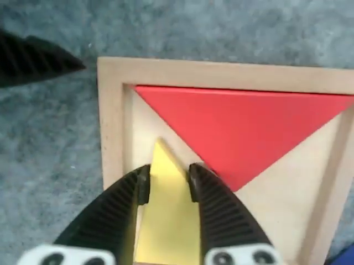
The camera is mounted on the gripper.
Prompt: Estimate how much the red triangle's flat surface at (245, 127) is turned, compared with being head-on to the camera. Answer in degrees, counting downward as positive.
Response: 21

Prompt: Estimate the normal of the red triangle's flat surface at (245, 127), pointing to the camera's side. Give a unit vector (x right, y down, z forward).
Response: (0.04, 0.37, -0.93)

